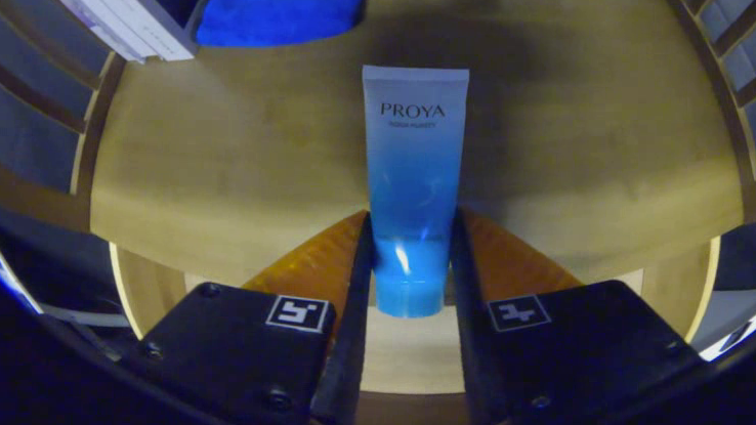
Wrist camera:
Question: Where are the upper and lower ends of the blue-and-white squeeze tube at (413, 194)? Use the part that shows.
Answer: (418, 67) and (408, 318)

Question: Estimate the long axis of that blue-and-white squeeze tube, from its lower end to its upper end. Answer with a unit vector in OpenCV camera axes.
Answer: x=0.01, y=-0.91, z=-0.42

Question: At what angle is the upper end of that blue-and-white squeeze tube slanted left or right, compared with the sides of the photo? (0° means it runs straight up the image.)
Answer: Right by 2°

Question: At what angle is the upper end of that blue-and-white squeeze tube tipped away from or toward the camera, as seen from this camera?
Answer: Toward the camera by 26°

